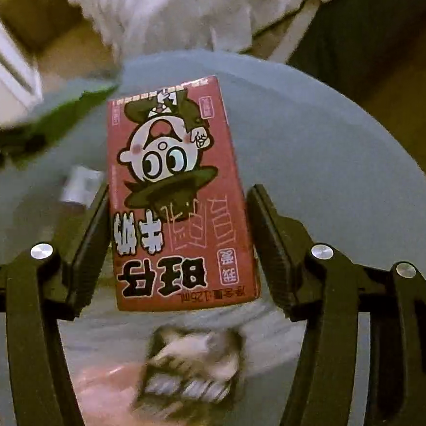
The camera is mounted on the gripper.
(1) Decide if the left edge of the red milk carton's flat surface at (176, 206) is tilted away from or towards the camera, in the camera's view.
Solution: Away
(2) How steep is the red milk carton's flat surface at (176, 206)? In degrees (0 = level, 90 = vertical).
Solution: 16 deg
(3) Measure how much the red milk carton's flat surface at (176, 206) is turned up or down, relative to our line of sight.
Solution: Up by 10 deg
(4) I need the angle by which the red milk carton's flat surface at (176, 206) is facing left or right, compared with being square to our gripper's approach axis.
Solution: Left by 16 deg
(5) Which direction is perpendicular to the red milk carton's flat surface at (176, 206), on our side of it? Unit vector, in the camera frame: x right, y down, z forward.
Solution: [-0.10, -0.15, -0.98]
